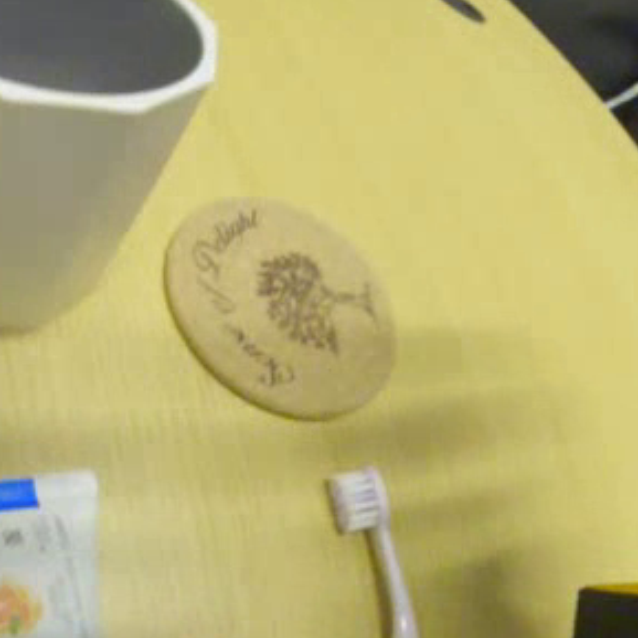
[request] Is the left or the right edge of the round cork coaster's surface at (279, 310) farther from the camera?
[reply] the right edge
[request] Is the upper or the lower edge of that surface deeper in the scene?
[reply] the upper edge
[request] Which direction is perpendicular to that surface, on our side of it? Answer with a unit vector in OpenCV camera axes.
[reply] [0.54, -0.48, -0.70]
